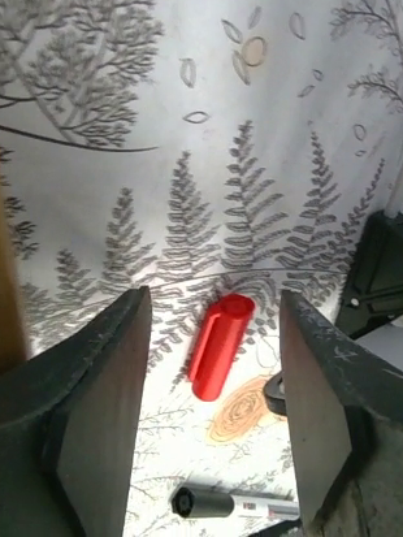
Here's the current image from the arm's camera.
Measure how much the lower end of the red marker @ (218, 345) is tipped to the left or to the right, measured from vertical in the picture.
Left by 19°.
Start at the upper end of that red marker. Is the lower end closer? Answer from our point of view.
No.
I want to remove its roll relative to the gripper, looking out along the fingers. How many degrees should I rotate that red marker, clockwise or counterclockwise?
Turn it CCW by 16°.
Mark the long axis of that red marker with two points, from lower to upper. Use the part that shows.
(199, 399) and (235, 293)
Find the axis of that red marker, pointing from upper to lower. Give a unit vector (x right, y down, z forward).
[-0.24, 0.81, 0.54]
